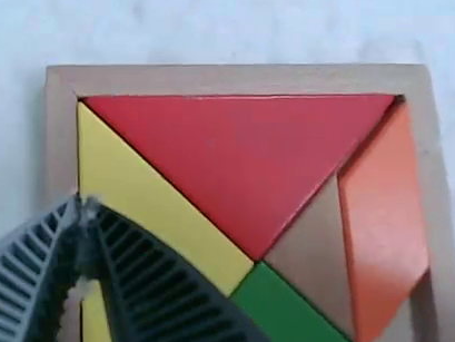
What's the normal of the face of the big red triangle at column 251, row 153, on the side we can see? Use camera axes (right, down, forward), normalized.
[0.28, -0.13, -0.95]

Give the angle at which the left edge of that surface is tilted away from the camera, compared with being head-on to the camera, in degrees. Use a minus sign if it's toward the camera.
-19

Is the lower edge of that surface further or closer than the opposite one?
closer

